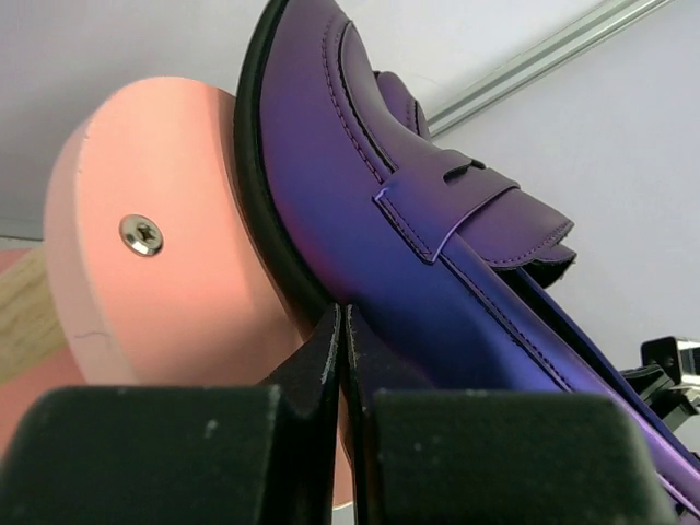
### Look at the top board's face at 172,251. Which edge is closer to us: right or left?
The left edge

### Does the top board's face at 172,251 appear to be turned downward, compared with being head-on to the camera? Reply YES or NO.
NO

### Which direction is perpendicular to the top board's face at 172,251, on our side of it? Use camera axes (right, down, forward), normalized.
(0.72, -0.40, -0.56)

